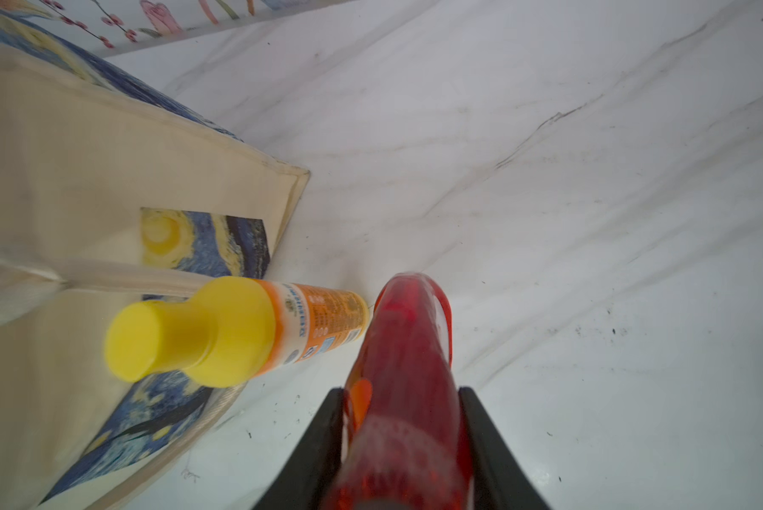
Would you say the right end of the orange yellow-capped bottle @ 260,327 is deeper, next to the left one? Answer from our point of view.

Yes.

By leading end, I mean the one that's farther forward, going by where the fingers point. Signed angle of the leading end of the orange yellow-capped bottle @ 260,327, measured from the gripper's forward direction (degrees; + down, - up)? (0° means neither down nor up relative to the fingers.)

36

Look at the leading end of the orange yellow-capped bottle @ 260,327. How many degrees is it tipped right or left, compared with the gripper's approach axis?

22 degrees right.

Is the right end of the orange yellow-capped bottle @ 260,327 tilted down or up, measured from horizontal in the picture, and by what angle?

8 degrees up.

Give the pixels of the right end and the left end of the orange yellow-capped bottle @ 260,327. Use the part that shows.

369,313 and 104,348

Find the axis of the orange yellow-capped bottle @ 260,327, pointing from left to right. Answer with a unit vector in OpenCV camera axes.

[0.37, 0.13, 0.92]

